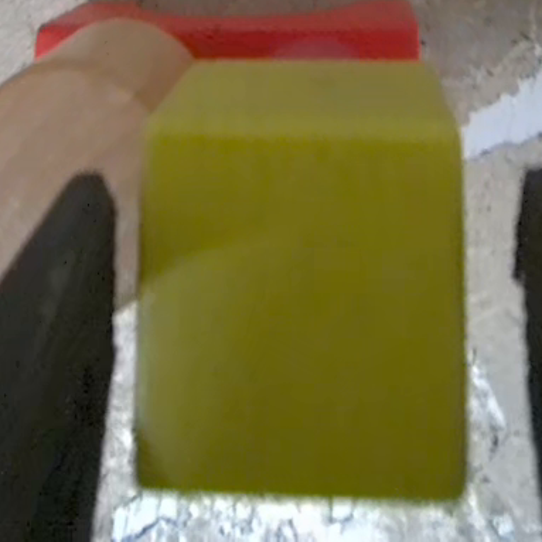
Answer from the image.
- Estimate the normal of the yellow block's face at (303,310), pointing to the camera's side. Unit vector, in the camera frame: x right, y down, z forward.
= x=-0.08, y=0.33, z=-0.94
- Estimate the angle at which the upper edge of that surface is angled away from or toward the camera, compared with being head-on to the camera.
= 21° toward
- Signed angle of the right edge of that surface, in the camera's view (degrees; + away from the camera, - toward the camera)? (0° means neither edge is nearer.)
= -3
